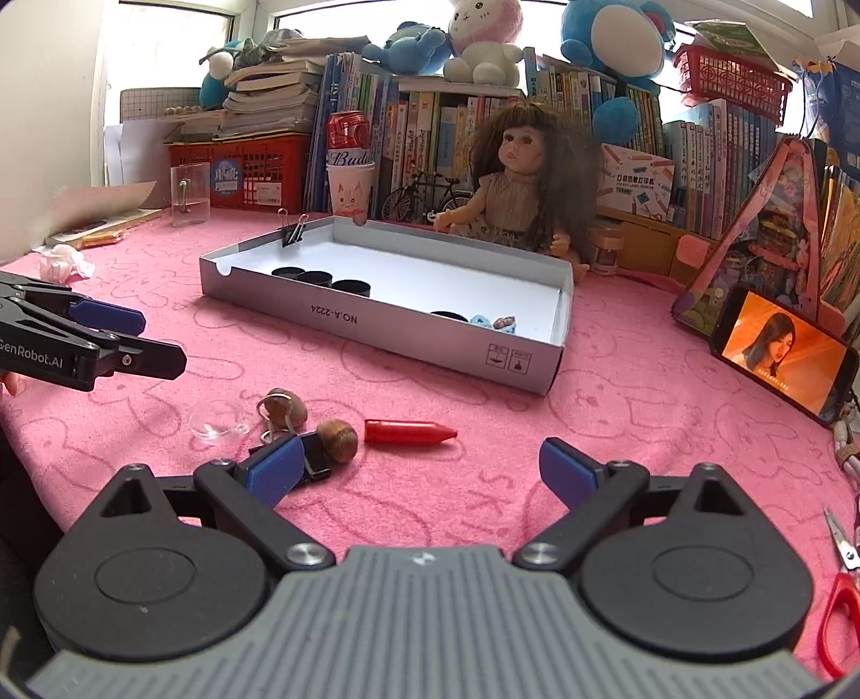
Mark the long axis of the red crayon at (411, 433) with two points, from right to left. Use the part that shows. (457, 434) and (364, 430)
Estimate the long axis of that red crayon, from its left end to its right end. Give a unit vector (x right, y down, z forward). x=0.99, y=0.06, z=0.14
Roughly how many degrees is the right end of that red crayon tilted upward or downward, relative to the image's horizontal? Down by 2 degrees.
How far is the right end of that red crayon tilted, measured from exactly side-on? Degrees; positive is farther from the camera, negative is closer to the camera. 6
